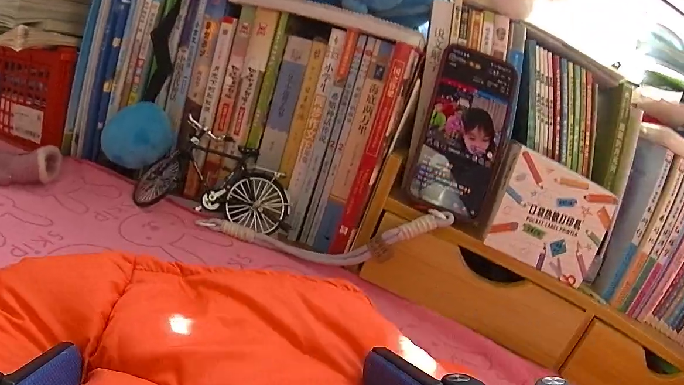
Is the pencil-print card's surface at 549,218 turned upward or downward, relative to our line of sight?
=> downward
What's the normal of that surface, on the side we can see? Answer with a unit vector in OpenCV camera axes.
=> (-0.16, 0.20, -0.97)
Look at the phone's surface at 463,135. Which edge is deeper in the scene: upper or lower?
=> the upper edge
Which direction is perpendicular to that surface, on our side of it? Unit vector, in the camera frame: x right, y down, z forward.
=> (-0.11, -0.11, -0.99)
